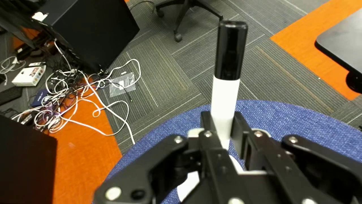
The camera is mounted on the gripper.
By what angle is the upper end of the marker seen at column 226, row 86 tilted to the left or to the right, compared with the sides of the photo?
Right by 6°.

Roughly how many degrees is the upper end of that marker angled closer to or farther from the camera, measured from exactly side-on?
Closer by 28°.

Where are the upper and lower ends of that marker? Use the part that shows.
column 233, row 20 and column 219, row 148

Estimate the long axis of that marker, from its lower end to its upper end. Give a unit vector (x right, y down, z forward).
x=-0.01, y=-0.86, z=-0.51

